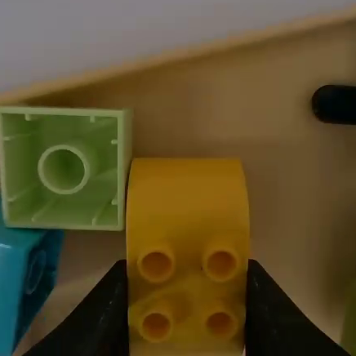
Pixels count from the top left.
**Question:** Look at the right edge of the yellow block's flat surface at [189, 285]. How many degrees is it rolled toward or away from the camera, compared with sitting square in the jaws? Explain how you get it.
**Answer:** Normal (right, down, forward): x=0.01, y=0.08, z=-1.00
Line between the fingertips: x=1.00, y=-0.01, z=-0.02
Result: Away by 1 degree

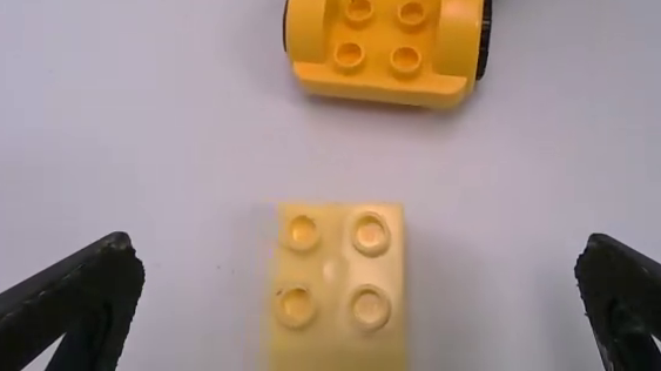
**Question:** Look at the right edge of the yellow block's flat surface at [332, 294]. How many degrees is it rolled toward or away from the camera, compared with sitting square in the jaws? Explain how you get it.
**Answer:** Normal (right, down, forward): x=-0.14, y=-0.30, z=-0.94
Line between the fingertips: x=1.00, y=0.00, z=-0.05
Result: Toward by 5 degrees

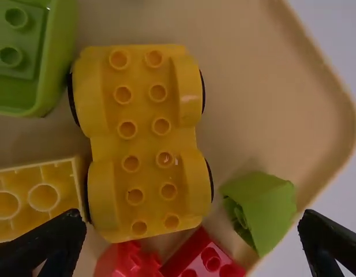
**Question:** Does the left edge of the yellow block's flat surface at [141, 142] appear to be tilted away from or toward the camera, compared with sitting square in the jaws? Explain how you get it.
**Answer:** Normal (right, down, forward): x=0.18, y=0.04, z=-0.98
Line between the fingertips: x=1.00, y=-0.01, z=-0.05
Result: Toward

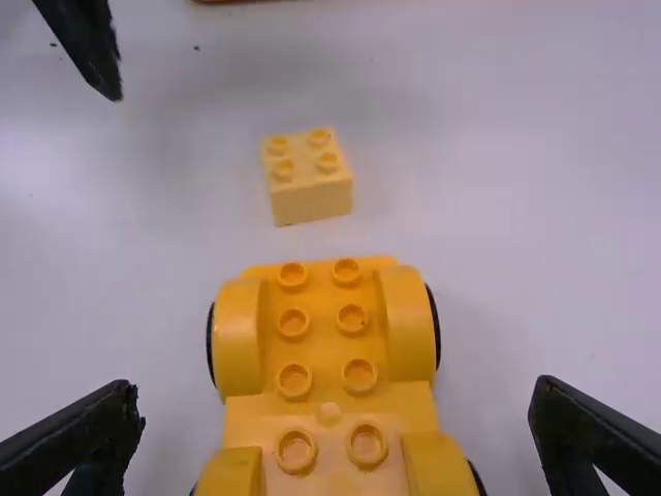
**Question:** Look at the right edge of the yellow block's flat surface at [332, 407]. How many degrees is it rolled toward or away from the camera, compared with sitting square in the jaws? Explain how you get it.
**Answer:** Normal (right, down, forward): x=-0.02, y=-0.67, z=-0.74
Line between the fingertips: x=1.00, y=-0.01, z=-0.01
Result: 0 degrees

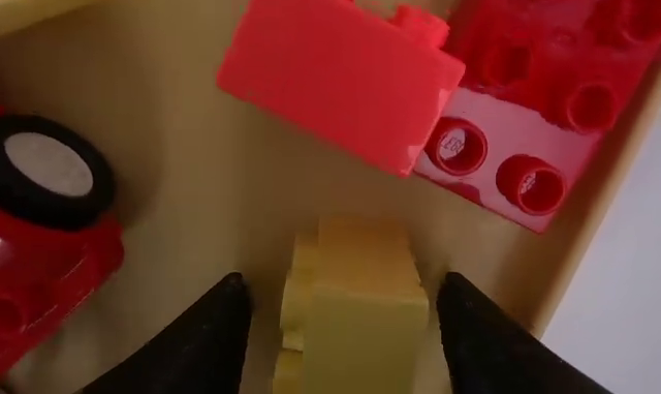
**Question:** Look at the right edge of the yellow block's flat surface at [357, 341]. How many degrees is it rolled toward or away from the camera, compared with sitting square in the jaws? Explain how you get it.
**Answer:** Normal (right, down, forward): x=-0.11, y=0.29, z=-0.95
Line between the fingertips: x=1.00, y=0.00, z=-0.03
Result: Toward by 5 degrees

